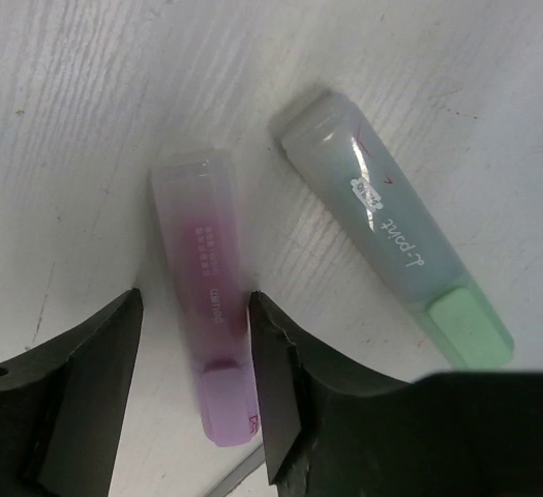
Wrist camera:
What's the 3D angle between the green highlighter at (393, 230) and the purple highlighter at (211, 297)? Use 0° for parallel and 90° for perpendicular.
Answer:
32°
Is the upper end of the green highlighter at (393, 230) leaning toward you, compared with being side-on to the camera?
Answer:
yes
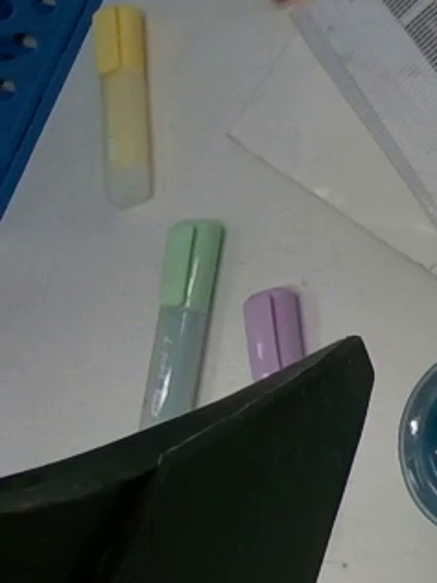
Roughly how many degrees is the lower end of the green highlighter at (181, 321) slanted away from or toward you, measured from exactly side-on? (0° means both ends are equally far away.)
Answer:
1° toward
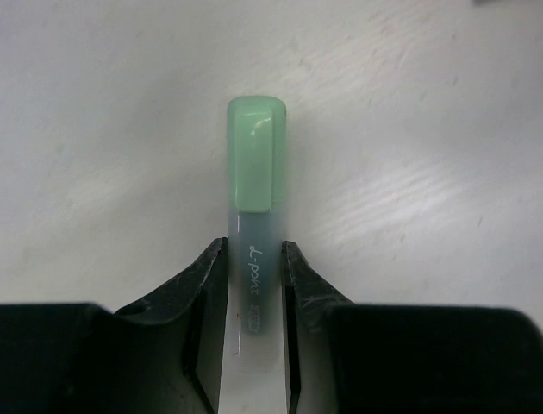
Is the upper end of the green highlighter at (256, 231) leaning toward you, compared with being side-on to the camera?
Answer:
yes
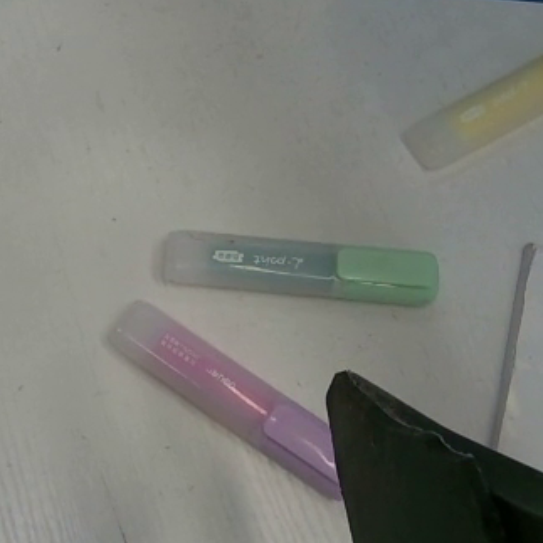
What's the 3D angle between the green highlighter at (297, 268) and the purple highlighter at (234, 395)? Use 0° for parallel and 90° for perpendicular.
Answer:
29°
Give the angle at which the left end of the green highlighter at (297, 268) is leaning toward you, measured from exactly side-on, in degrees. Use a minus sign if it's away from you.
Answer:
6
